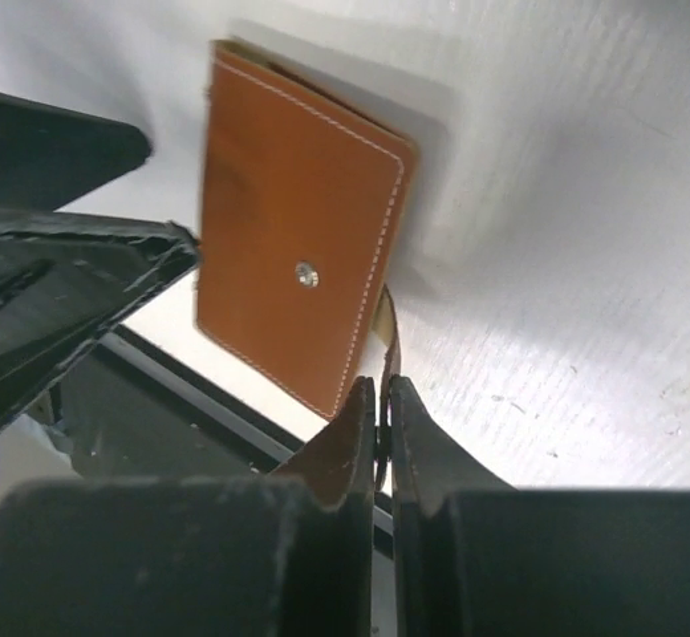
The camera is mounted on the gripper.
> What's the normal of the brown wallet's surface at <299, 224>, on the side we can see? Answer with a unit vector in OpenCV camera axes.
[-0.54, 0.42, -0.73]
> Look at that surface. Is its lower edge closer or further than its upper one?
further
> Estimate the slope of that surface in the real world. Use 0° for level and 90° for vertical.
3°
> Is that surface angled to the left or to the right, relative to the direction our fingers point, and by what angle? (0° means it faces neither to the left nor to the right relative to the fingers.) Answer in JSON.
{"direction": "left", "degrees": 30}
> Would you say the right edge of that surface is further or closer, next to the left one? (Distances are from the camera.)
closer
